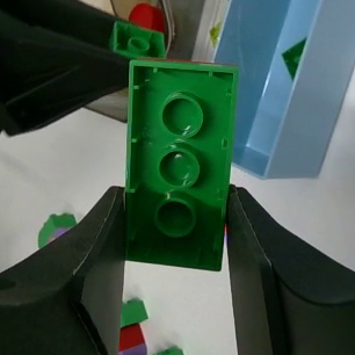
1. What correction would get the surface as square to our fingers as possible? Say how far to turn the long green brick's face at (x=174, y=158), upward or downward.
turn it down by 42 deg
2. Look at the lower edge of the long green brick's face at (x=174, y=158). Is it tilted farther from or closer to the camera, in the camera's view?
farther
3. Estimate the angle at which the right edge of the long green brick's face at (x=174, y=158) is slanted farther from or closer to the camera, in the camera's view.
closer by 7 deg
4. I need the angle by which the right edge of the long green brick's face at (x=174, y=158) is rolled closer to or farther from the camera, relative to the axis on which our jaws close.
closer by 6 deg
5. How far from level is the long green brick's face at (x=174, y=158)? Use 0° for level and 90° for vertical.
40 deg
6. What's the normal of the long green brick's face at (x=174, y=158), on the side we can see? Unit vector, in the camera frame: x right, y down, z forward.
(-0.12, 0.23, -0.97)
